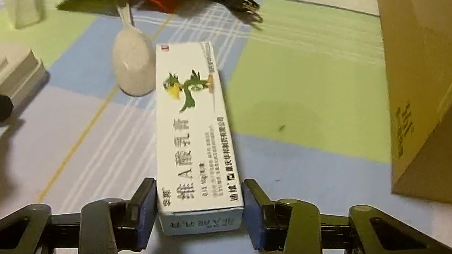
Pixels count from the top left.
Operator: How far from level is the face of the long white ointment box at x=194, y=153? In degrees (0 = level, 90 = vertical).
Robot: 2°.
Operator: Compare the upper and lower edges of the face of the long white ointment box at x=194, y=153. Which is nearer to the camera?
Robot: Lower.
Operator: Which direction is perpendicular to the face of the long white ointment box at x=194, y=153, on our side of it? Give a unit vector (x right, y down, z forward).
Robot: [0.03, -0.63, -0.77]
